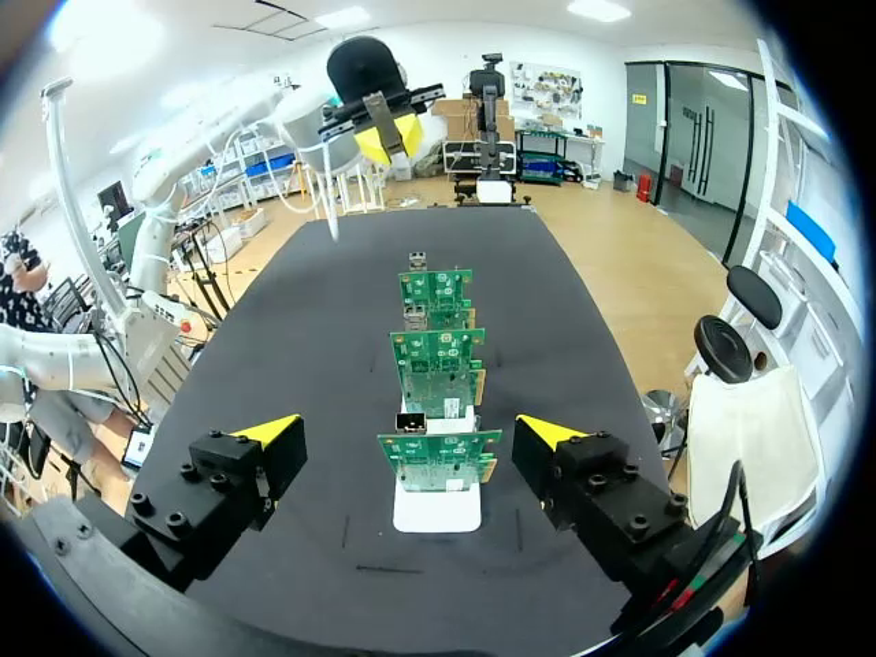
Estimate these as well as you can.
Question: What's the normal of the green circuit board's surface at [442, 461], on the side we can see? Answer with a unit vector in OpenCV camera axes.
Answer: x=0.01, y=0.68, z=-0.73

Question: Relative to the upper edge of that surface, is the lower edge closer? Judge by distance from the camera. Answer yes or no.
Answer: No.

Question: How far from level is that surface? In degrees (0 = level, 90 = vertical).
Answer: 89 deg.

